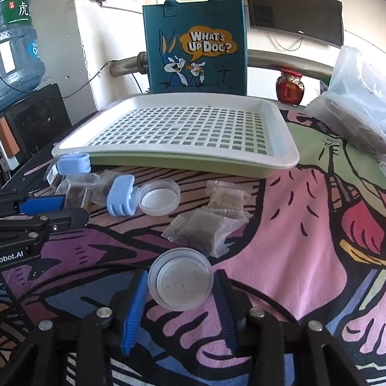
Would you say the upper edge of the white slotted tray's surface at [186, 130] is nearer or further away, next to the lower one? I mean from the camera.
further away
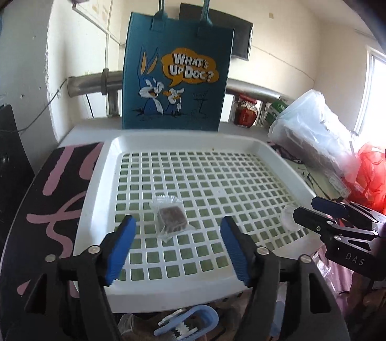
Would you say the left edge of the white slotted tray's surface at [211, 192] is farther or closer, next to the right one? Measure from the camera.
closer
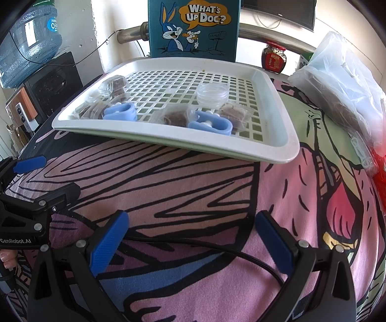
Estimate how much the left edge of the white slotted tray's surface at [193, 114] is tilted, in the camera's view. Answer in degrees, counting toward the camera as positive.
3
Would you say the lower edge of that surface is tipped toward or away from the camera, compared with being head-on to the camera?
toward the camera
